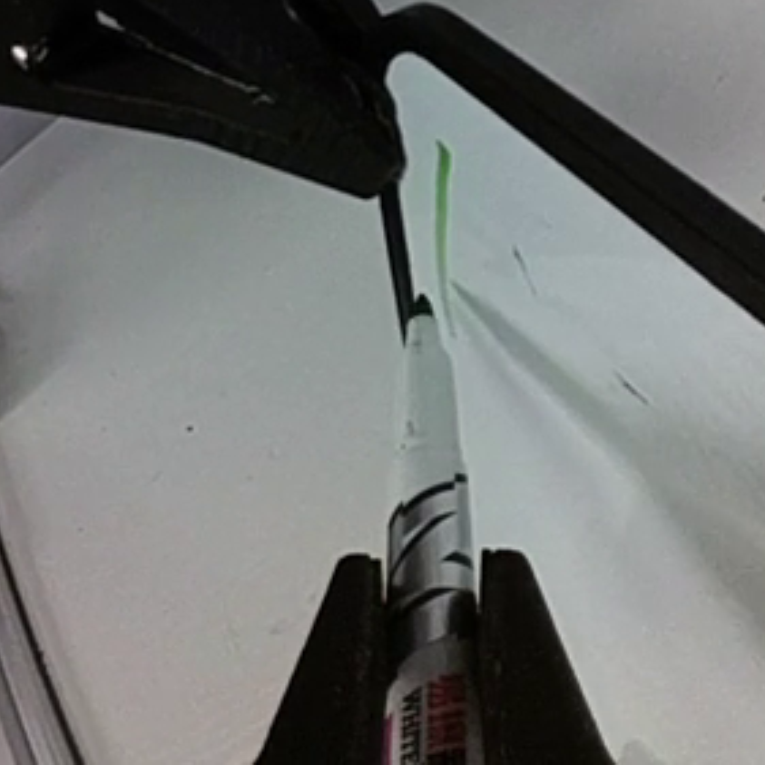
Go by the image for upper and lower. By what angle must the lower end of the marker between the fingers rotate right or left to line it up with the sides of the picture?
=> 0°
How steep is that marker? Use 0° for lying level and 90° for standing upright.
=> 26°
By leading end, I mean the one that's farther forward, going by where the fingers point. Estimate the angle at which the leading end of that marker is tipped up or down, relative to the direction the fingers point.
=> 6° down
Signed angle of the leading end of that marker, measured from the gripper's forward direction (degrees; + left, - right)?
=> 0
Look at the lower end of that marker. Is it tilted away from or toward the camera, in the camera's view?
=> toward
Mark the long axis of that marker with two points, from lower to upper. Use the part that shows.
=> (x=431, y=764) and (x=433, y=298)
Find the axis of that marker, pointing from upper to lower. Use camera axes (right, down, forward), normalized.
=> [-0.05, 0.59, -0.80]
